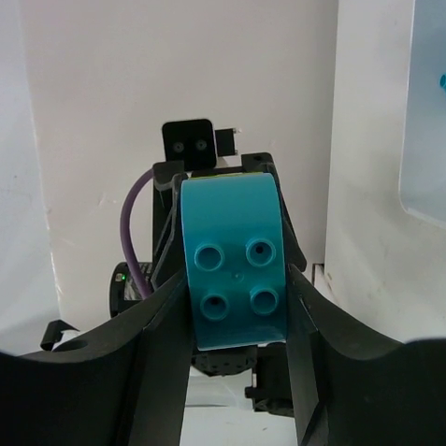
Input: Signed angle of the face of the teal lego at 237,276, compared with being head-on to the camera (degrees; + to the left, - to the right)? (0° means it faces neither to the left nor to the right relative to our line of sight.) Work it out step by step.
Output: Normal (right, down, forward): (-0.06, 0.10, -0.99)
Result: 1
